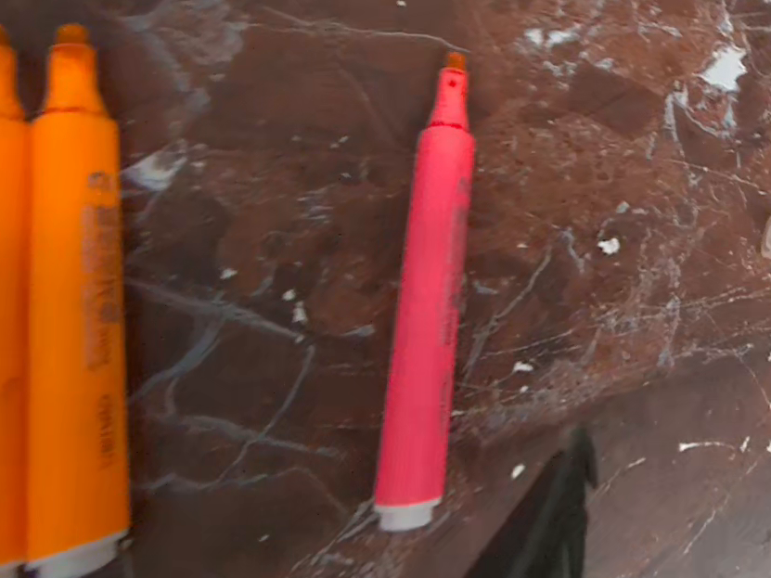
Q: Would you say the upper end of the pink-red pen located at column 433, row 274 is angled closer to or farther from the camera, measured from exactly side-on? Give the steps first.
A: Ends: upper column 456, row 53; lower column 406, row 530
Axis, lower to upper (right, down, forward): (0.07, -0.99, 0.12)
Result: Farther from the camera
